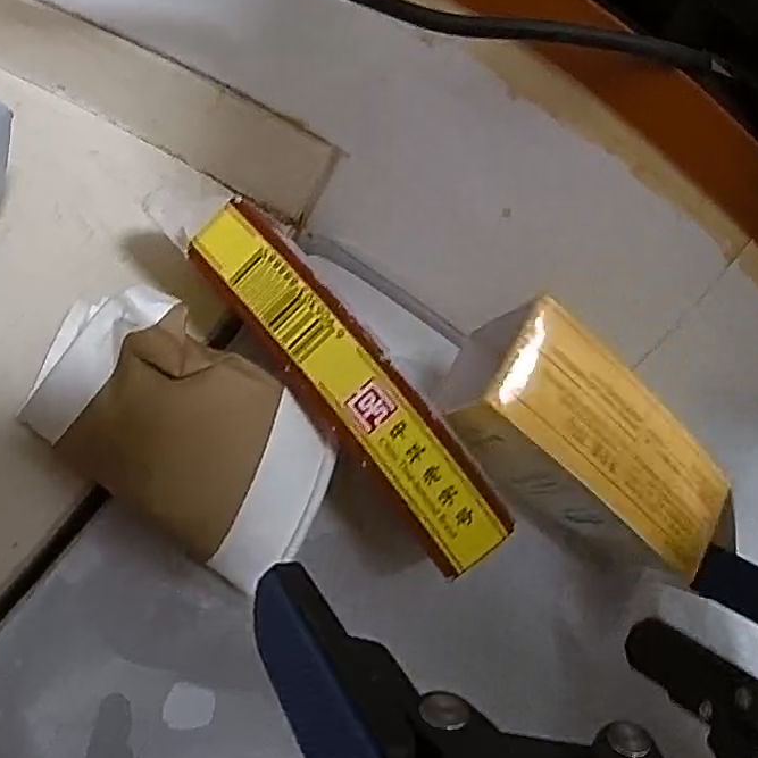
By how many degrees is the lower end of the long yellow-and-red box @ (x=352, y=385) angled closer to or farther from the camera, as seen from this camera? closer by 4 degrees
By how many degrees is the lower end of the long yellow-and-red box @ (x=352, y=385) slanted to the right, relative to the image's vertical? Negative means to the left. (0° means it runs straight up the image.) 40
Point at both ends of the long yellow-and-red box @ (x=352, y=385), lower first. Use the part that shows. (x=486, y=557) and (x=205, y=222)
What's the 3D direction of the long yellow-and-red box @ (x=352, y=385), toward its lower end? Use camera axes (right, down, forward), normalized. [0.66, 0.75, -0.05]
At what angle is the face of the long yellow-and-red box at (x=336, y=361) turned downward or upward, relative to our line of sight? up by 2 degrees
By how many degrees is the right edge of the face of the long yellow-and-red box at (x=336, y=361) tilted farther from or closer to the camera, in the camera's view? closer by 7 degrees
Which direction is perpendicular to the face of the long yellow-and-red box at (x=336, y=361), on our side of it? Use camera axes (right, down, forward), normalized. [-0.06, -0.02, -1.00]
